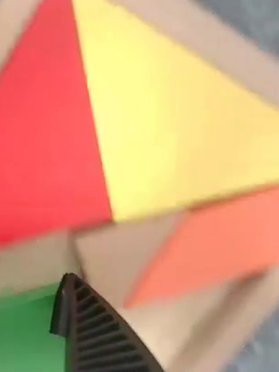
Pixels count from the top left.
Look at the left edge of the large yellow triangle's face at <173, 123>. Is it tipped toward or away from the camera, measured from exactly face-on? Toward the camera.
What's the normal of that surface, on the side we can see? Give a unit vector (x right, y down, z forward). x=0.37, y=0.14, z=-0.92
